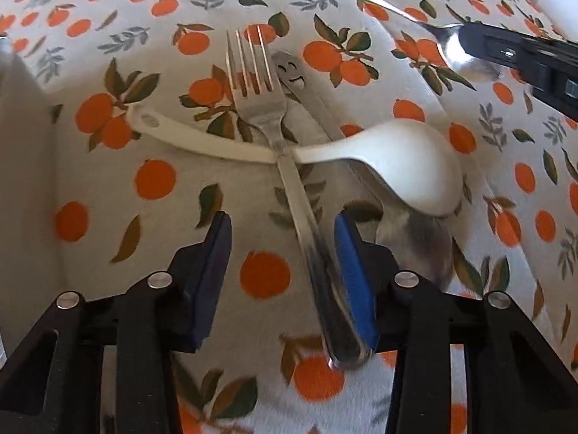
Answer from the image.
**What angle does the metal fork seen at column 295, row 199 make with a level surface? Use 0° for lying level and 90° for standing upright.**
0 degrees

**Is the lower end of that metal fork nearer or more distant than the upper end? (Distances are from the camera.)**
Nearer

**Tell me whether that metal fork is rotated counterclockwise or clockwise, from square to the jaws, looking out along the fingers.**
Counterclockwise

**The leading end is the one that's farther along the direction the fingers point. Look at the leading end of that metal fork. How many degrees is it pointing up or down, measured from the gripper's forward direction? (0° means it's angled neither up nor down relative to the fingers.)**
Up by 45 degrees

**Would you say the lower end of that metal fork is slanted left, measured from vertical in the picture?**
No

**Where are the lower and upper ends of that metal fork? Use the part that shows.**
column 356, row 367 and column 235, row 29

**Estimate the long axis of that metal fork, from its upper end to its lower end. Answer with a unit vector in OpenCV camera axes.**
(0.31, 0.92, -0.25)

